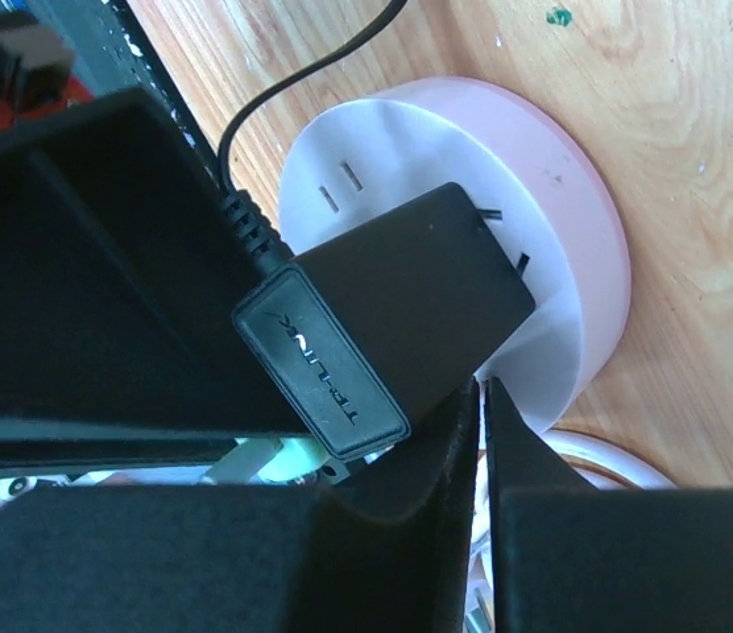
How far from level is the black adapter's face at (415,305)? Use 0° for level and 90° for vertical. 87°
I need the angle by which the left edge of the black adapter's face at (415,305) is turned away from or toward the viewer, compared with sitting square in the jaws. 42° toward
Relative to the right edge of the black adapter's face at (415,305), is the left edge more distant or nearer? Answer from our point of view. nearer
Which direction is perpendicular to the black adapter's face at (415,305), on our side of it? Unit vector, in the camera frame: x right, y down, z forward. x=0.49, y=-0.33, z=-0.80
